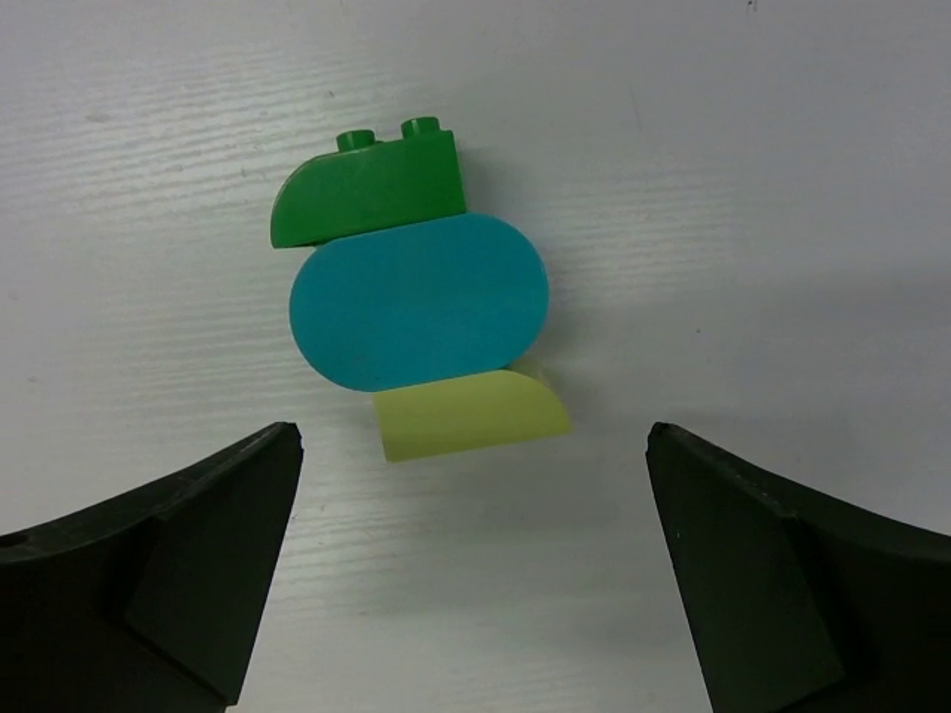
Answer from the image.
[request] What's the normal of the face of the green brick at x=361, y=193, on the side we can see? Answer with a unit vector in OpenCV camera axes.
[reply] [-0.02, 0.17, -0.98]
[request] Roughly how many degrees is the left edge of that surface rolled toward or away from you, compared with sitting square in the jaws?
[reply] 1 deg away
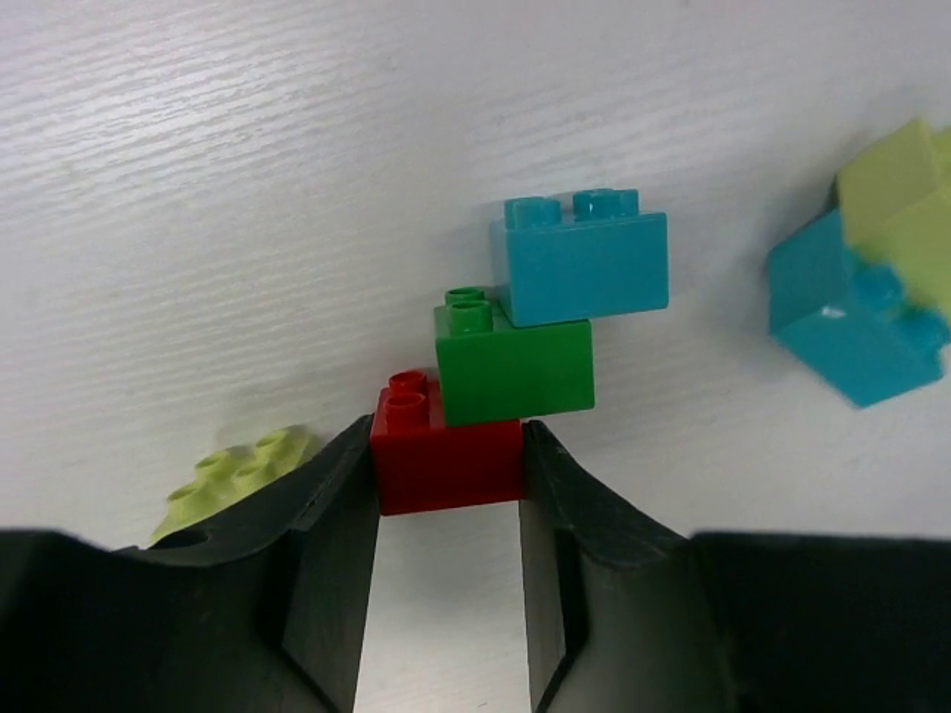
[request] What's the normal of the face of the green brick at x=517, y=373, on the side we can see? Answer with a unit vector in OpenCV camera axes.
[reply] [0.02, 0.28, -0.96]
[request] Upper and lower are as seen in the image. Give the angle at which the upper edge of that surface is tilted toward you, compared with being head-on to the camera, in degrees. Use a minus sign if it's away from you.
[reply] 18
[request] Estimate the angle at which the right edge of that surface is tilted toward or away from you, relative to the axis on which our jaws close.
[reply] 1 deg away
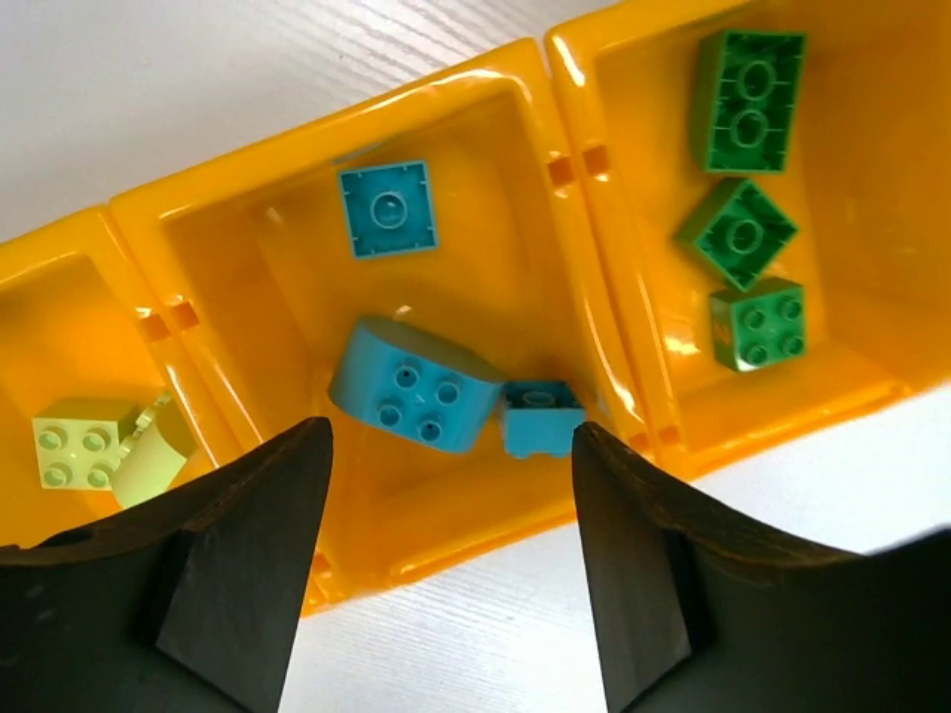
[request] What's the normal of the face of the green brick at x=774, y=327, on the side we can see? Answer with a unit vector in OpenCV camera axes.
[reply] [0.13, 0.23, -0.96]
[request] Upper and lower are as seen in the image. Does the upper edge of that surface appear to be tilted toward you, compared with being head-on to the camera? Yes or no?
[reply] yes
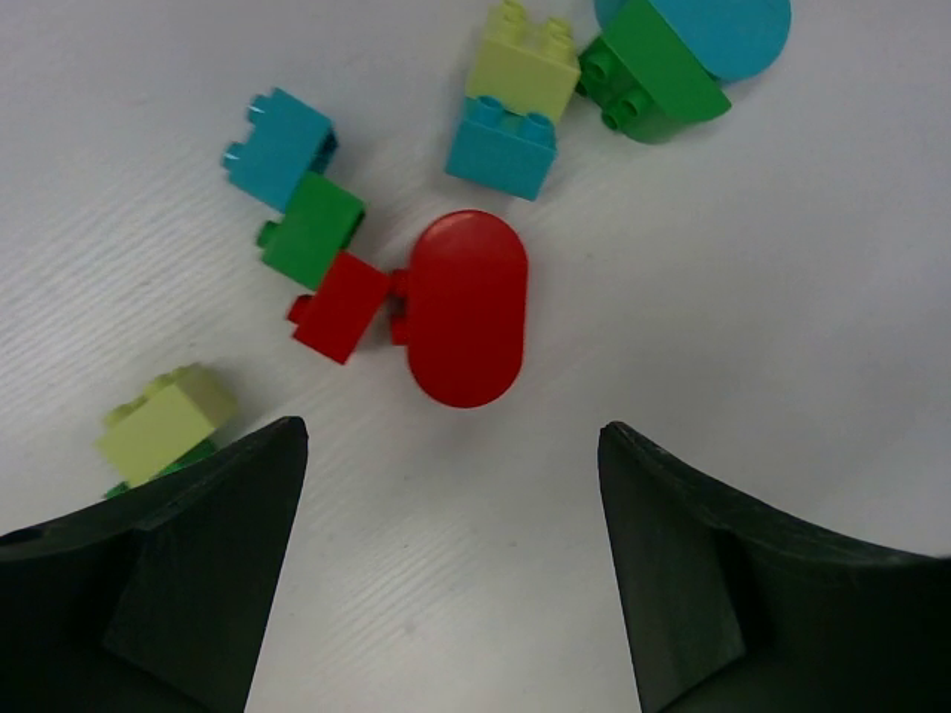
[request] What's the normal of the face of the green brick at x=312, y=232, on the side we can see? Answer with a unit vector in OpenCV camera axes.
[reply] [0.14, 0.11, -0.98]
